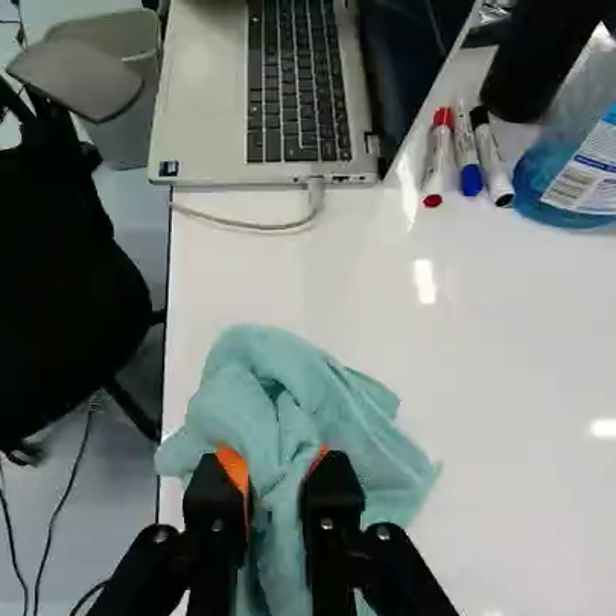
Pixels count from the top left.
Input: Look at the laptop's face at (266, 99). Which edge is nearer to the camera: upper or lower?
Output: Lower
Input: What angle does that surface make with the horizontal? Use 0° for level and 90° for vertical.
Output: 2 degrees
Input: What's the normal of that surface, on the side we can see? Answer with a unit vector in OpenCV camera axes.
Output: x=0.10, y=-0.47, z=-0.88
